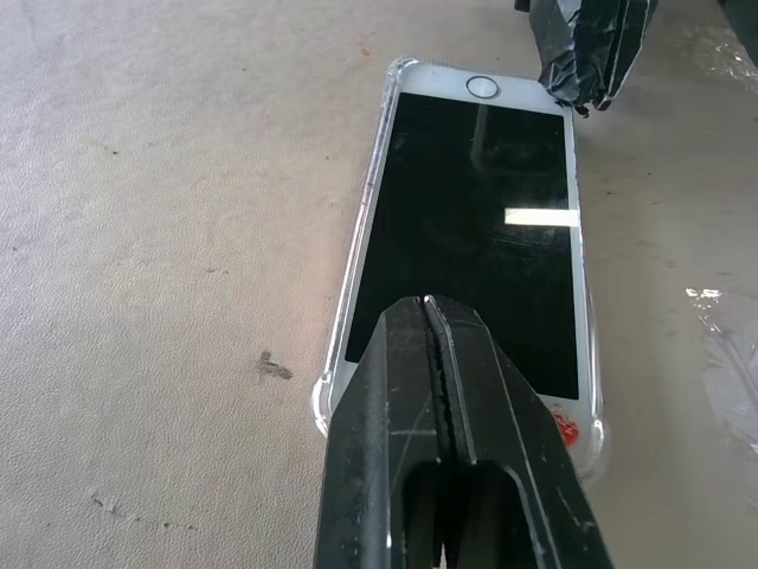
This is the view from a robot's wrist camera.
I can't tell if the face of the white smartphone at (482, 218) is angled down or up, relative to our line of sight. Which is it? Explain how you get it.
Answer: Normal (right, down, forward): [0.07, -0.48, -0.87]
Result: up
